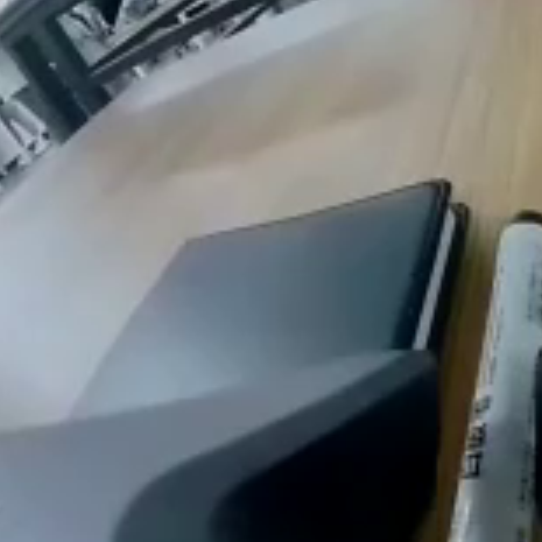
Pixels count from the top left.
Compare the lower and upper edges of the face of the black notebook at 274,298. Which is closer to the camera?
Lower
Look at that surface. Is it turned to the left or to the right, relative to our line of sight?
Left
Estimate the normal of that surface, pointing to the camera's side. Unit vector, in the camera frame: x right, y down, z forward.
x=-0.58, y=-0.64, z=-0.49
